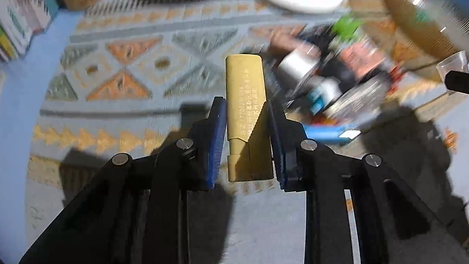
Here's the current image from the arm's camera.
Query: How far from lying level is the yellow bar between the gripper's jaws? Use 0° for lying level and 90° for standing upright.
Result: 5 degrees
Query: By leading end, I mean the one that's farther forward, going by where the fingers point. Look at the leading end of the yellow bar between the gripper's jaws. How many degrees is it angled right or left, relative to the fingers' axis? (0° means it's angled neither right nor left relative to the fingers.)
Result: left by 5 degrees
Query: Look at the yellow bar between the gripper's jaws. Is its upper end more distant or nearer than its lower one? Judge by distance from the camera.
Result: more distant
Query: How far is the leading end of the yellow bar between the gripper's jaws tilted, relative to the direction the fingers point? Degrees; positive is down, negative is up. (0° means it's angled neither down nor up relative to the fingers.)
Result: -36
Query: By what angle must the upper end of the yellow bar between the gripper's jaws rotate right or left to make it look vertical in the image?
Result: turn it right by 5 degrees
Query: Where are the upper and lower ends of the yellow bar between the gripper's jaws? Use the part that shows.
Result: (241,54) and (252,180)
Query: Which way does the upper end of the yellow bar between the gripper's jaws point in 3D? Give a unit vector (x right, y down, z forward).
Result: (-0.05, -0.96, 0.28)
